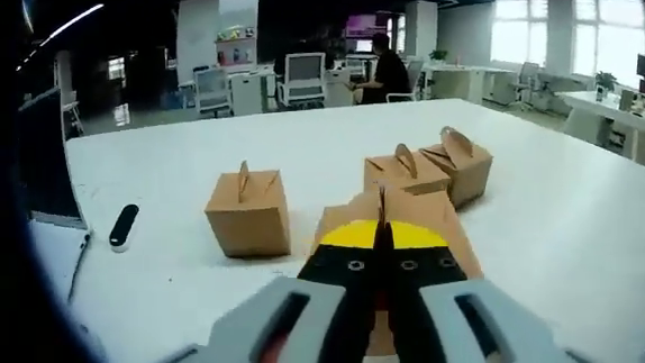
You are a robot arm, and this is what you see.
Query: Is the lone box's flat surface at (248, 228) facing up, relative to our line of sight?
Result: no
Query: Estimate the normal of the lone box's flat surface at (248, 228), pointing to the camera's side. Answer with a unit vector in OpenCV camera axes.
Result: x=0.16, y=0.49, z=-0.86
